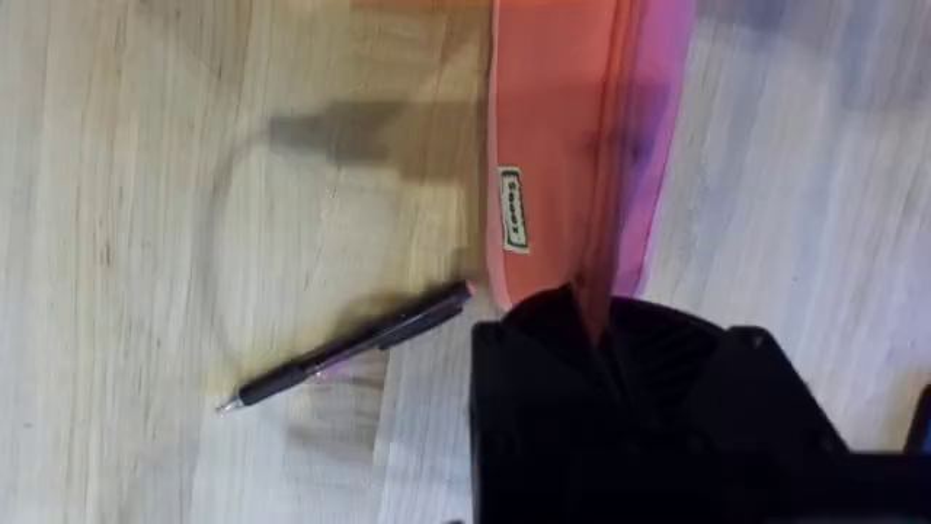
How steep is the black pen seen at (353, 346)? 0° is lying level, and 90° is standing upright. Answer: 1°
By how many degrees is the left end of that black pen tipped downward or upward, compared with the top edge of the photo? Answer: down by 24°
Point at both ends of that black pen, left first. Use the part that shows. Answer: (215, 407) and (474, 291)
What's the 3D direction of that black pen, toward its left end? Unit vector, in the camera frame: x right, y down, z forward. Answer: x=-0.91, y=0.41, z=0.03
